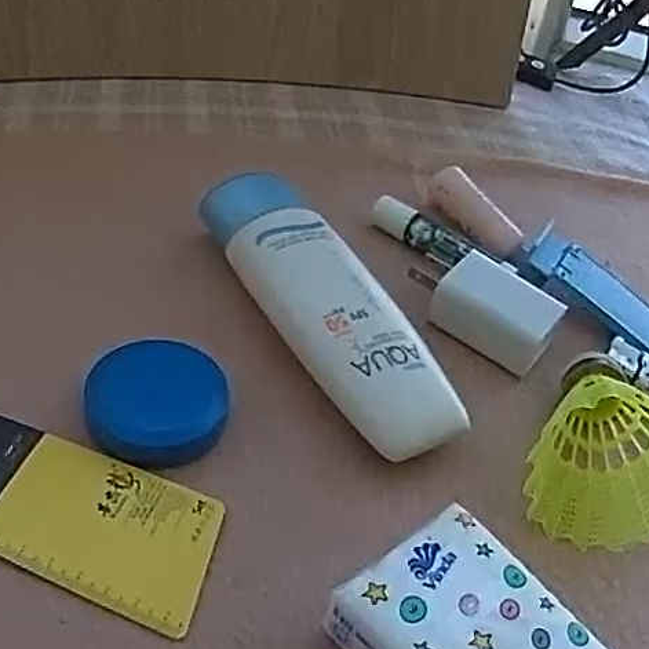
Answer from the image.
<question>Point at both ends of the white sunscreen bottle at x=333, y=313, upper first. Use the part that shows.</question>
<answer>x=224, y=178 and x=436, y=452</answer>
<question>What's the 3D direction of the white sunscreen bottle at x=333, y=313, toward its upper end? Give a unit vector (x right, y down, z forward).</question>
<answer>x=-0.51, y=-0.68, z=0.52</answer>
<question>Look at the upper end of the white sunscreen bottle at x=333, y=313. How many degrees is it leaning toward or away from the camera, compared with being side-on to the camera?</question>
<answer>Away from the camera by 33°</answer>
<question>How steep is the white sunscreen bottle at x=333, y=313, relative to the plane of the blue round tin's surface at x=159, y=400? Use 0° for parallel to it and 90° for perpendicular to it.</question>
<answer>2°</answer>
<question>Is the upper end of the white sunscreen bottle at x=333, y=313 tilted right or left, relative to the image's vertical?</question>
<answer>Left</answer>
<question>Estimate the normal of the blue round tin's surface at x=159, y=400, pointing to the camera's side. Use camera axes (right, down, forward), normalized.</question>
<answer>x=0.17, y=-0.71, z=-0.69</answer>
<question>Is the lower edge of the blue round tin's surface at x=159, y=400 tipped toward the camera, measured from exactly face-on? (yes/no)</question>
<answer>Yes</answer>
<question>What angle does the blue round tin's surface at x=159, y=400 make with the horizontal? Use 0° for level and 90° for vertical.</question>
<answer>1°</answer>
